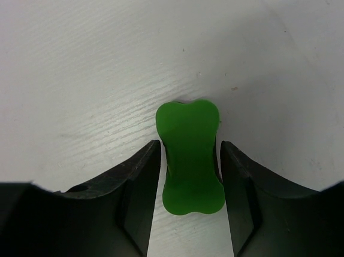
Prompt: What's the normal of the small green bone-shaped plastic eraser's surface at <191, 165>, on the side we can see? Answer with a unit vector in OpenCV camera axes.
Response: (-0.10, 0.14, -0.99)

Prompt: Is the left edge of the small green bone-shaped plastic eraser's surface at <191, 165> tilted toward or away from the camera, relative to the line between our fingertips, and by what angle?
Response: Away by 2°.

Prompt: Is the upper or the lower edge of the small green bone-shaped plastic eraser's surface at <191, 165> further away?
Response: Lower.

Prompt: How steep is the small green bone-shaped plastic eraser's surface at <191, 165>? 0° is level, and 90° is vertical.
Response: 3°.

